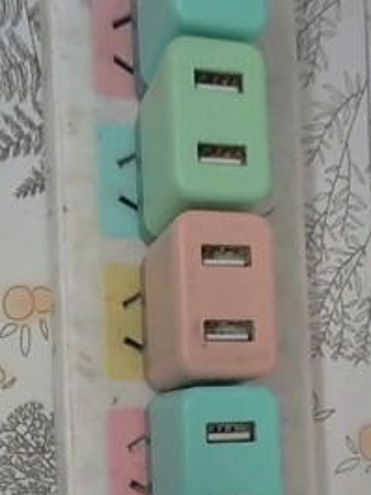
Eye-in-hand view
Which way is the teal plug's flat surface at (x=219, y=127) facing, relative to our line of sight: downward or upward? Up.
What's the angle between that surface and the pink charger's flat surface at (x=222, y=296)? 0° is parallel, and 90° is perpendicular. 2°.
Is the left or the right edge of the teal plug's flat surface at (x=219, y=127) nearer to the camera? Left.
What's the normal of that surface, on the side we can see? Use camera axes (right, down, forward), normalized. x=0.22, y=-0.28, z=-0.93
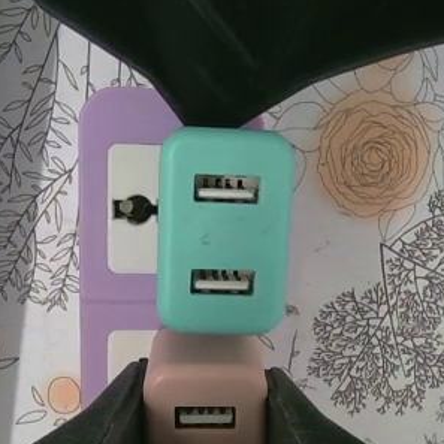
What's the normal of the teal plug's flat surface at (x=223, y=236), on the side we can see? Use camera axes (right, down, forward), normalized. x=0.09, y=0.09, z=-0.99
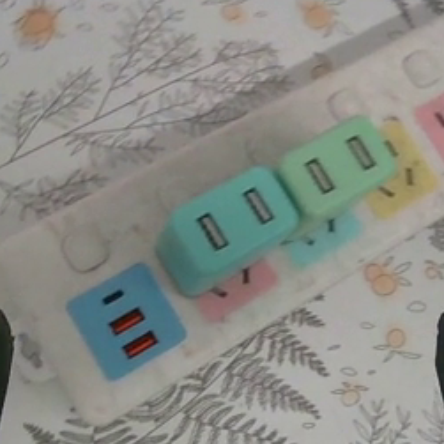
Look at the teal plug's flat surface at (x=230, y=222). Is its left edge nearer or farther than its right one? Nearer.
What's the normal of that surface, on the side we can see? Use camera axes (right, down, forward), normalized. x=0.17, y=-0.28, z=-0.94
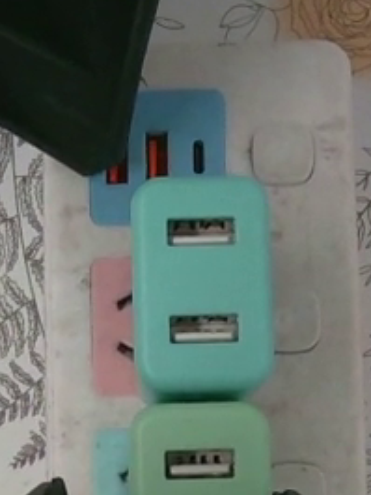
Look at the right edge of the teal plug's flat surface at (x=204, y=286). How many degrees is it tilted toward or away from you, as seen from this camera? 4° away.
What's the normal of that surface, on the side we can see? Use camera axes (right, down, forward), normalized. x=0.04, y=-0.27, z=-0.96
